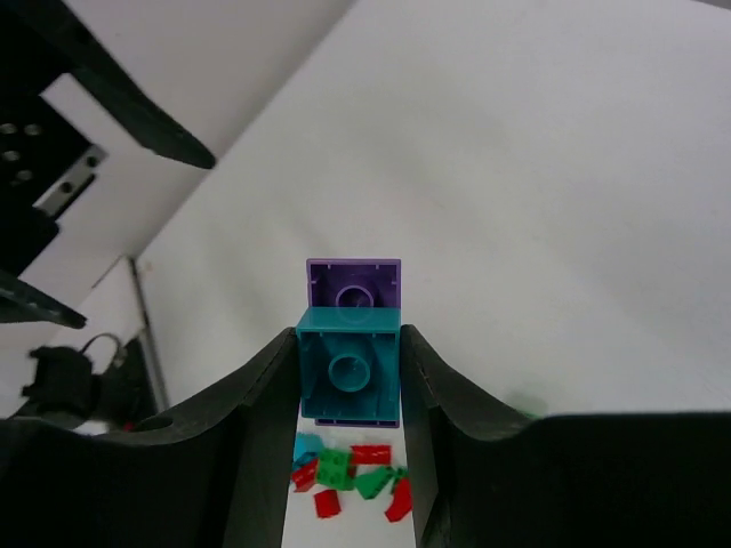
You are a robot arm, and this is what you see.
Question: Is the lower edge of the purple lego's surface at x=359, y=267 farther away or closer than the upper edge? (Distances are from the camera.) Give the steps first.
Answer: Normal (right, down, forward): [-0.08, 0.27, -0.96]
Result: Farther away

